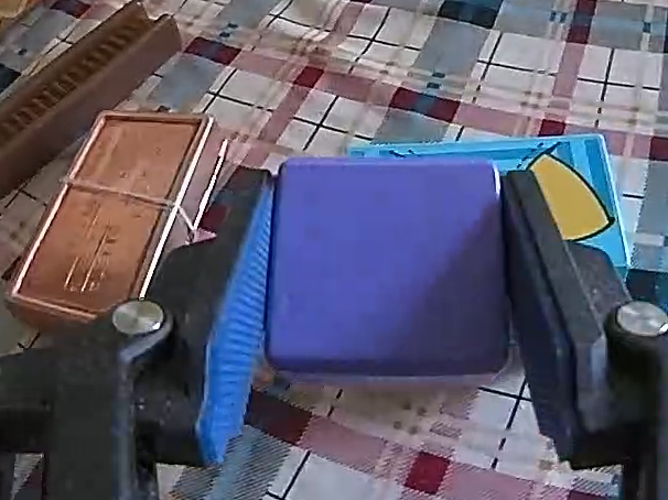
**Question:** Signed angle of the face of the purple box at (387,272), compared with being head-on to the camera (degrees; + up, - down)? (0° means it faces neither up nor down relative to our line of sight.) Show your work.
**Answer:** Normal (right, down, forward): [-0.12, -0.31, -0.94]
Result: 16

